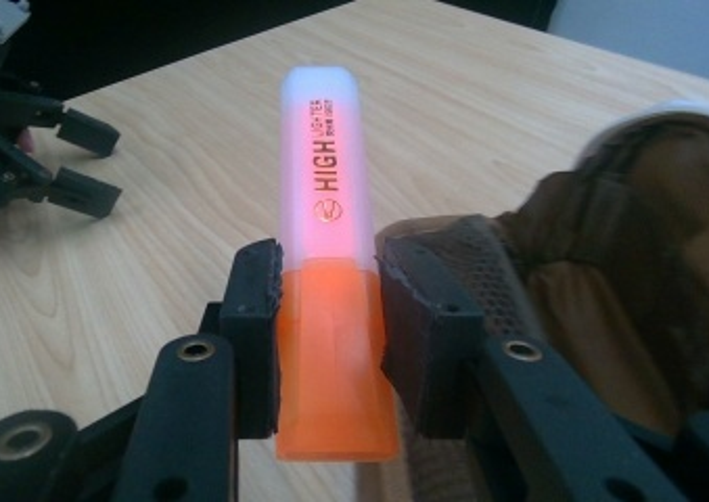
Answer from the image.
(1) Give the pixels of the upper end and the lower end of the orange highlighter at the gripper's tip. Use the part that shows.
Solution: (319, 66) and (339, 461)
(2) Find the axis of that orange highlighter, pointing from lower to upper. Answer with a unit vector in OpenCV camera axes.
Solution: (-0.07, -0.87, 0.49)
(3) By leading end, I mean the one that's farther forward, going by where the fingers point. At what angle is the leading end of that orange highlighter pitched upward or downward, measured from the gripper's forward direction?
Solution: Upward by 42°.
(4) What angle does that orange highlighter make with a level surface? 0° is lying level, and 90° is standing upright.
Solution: 14°.
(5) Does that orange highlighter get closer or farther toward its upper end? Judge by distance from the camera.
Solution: Farther.
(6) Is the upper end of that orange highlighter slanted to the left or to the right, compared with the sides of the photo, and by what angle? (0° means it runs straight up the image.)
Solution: To the left by 3°.
